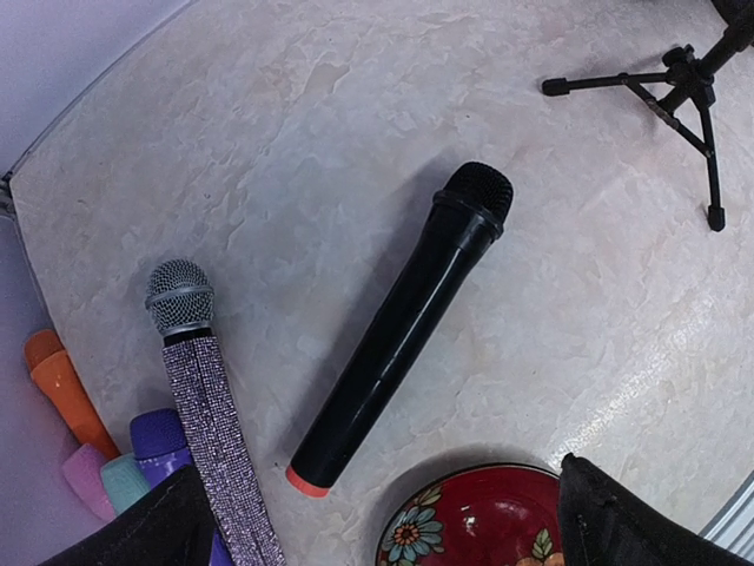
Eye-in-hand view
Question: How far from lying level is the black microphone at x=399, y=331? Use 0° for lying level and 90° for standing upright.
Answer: 5 deg

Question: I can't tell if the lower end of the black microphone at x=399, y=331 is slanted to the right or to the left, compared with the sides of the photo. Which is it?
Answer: left

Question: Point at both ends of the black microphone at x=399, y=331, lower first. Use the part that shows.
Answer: x=299, y=489 and x=495, y=169

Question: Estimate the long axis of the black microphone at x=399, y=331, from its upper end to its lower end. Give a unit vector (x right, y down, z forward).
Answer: [-0.52, 0.86, 0.02]

